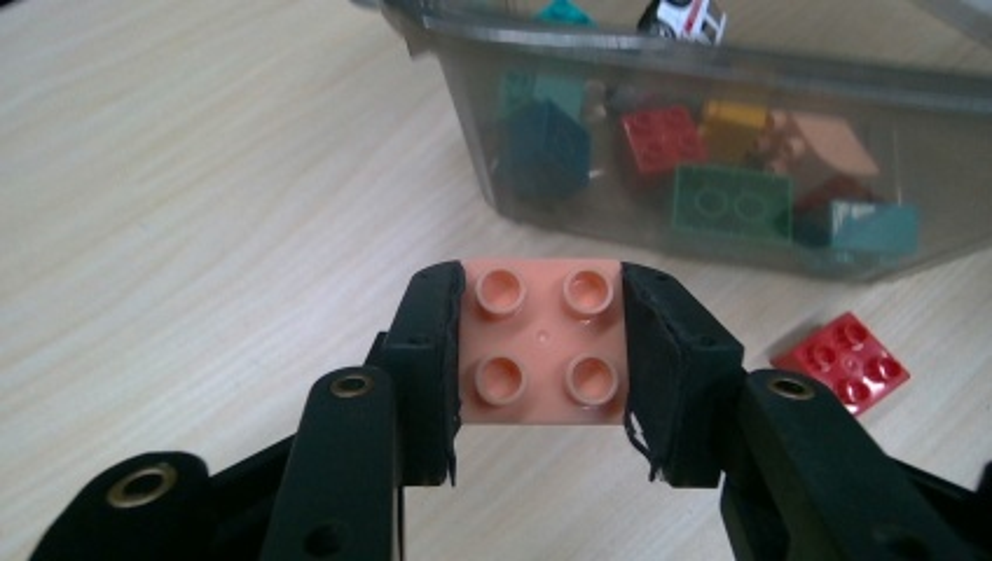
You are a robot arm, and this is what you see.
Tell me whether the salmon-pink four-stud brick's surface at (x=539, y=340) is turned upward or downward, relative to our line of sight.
up
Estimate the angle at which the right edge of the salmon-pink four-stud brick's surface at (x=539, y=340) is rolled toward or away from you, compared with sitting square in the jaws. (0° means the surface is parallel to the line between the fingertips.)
toward by 2°
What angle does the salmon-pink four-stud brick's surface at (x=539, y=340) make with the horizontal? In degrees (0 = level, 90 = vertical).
2°
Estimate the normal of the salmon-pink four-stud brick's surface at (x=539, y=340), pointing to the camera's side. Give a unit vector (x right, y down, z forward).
[-0.03, -0.34, -0.94]
